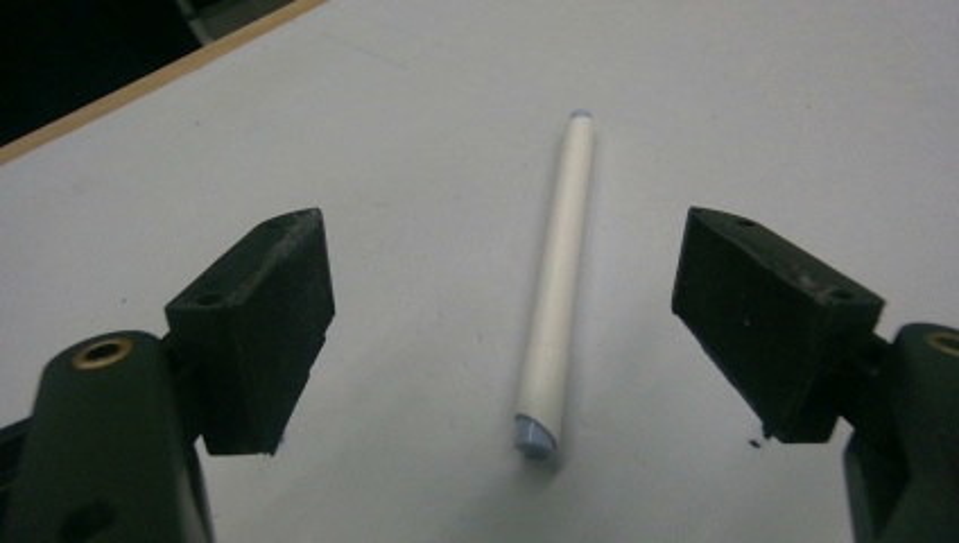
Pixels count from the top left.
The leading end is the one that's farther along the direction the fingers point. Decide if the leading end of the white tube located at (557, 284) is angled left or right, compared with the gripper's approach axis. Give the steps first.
Ends: upper (582, 111); lower (532, 456)
Axis, lower to upper (right, down, forward): [0.21, -0.77, 0.60]
Fingers: [0.00, -0.30, 0.95]
Result: Right
